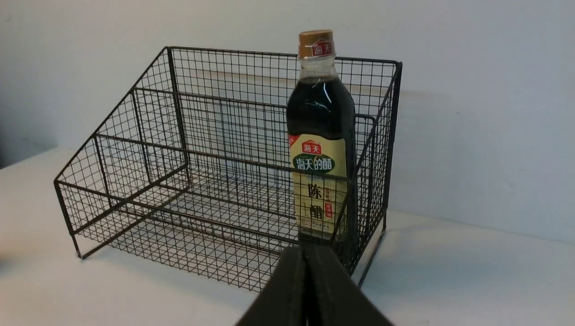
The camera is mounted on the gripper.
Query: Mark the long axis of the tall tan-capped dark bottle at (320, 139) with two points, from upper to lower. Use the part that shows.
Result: (319, 30) and (322, 244)
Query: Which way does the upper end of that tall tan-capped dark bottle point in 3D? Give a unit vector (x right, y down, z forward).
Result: x=-0.04, y=-0.93, z=-0.36
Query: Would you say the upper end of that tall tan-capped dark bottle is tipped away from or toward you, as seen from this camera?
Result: toward me
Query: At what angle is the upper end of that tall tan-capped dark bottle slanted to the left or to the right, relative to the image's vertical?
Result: to the left by 1°
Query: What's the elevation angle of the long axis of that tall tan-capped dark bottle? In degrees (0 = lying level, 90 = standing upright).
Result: 86°
